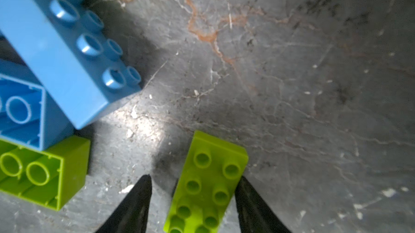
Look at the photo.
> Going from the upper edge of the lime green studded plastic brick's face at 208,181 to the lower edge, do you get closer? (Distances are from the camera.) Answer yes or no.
no
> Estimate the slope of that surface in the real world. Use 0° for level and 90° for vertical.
3 deg
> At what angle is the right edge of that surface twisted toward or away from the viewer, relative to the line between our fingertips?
6 deg toward
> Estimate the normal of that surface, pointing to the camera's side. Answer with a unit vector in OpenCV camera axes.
(-0.01, 0.27, -0.96)
